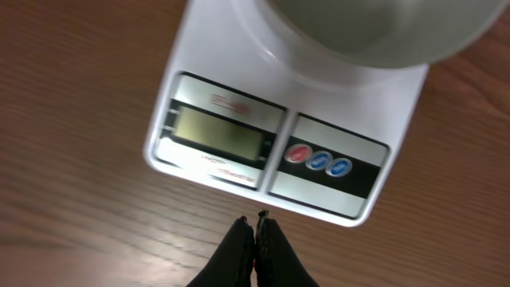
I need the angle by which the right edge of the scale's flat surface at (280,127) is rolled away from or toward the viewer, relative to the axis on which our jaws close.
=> 6 degrees away from the viewer
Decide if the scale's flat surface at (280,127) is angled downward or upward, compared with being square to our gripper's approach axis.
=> Upward
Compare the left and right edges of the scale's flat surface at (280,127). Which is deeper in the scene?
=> The right edge
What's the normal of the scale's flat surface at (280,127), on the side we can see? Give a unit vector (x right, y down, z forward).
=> [0.09, 0.18, -0.98]
